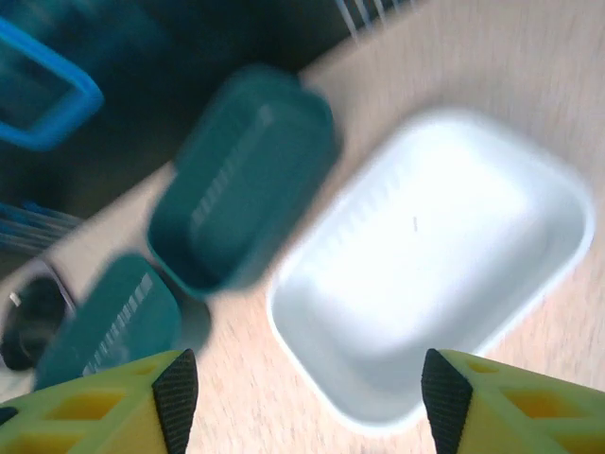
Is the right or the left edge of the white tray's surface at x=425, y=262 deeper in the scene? left
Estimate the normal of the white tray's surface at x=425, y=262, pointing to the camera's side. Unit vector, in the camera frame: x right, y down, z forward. x=-0.45, y=-0.25, z=-0.86
